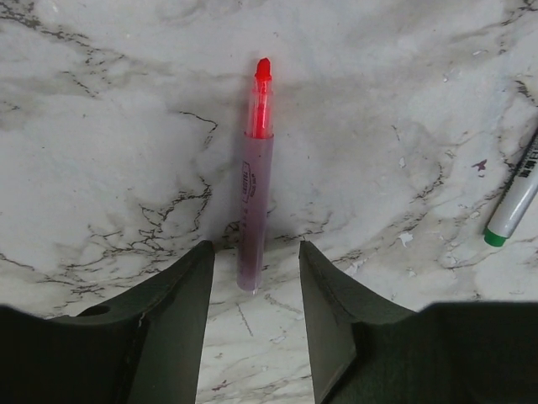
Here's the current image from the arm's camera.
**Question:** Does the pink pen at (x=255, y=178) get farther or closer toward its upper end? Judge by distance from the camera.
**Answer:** closer

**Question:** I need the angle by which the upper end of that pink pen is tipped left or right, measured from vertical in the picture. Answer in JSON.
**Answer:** {"direction": "right", "degrees": 3}

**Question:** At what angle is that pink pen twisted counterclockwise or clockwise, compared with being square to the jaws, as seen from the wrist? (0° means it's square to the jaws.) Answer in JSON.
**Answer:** {"direction": "clockwise", "degrees": 5}

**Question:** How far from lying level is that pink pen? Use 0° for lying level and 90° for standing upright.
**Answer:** 2 deg

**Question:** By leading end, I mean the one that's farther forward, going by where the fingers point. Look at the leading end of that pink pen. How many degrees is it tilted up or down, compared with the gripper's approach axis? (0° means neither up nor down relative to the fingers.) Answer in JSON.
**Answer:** {"direction": "up", "degrees": 70}

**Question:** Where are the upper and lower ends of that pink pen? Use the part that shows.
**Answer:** (x=263, y=58) and (x=249, y=293)

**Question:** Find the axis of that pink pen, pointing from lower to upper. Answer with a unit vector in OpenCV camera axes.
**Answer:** [0.07, -0.87, -0.49]

